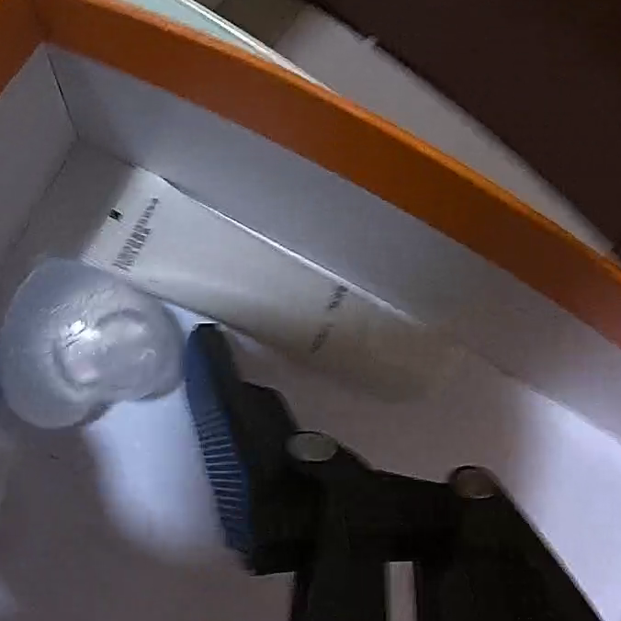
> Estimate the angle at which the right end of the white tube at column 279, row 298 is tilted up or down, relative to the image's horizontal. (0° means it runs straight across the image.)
27° down
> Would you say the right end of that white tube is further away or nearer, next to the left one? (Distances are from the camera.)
Further away
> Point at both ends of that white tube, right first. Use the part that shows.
column 451, row 385 and column 104, row 209
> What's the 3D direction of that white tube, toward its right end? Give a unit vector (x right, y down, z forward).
[0.88, 0.44, 0.18]
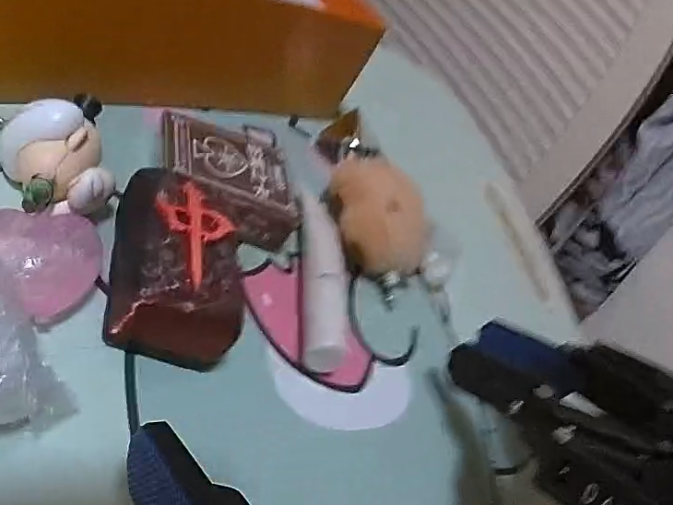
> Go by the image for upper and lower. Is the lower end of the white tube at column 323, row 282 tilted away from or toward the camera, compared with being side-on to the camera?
Toward
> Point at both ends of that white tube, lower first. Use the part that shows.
column 323, row 373 and column 317, row 191
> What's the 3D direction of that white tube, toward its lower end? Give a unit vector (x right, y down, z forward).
[0.05, 0.74, -0.67]
